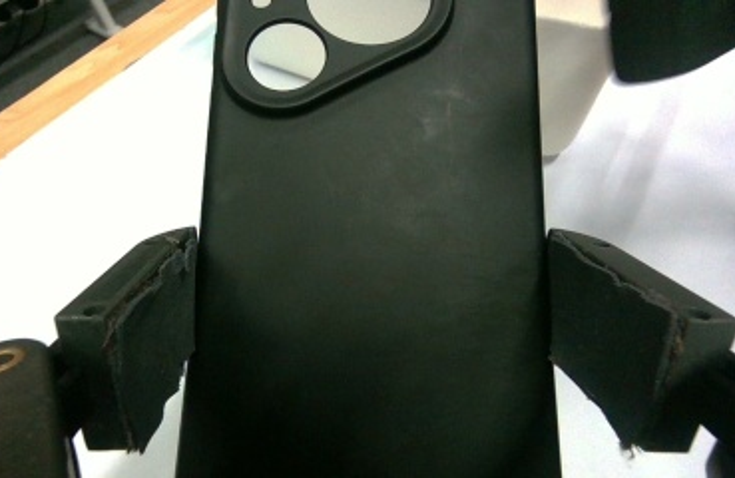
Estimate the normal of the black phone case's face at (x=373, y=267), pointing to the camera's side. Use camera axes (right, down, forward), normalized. x=0.02, y=-0.17, z=-0.99
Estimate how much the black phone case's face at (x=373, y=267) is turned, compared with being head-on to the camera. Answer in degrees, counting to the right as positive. 2
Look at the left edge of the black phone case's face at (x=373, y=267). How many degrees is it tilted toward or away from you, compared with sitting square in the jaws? 4 degrees away from me
